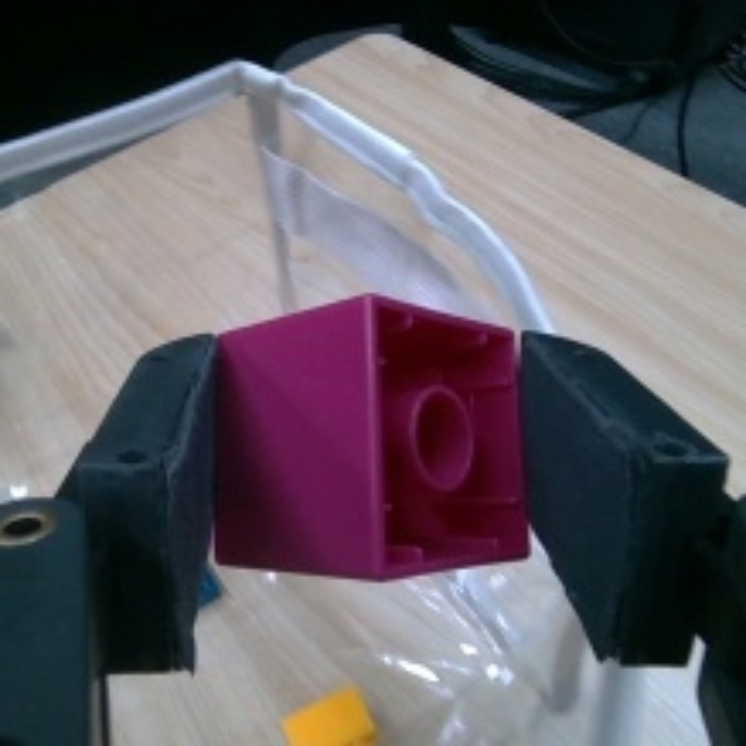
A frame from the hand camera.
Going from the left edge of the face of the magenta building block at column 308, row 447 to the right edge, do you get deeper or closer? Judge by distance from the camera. closer
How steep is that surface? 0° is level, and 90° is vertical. 46 deg
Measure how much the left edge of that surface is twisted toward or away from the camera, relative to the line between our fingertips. away by 38 deg
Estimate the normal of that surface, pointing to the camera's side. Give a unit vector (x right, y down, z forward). [-0.54, -0.03, -0.84]
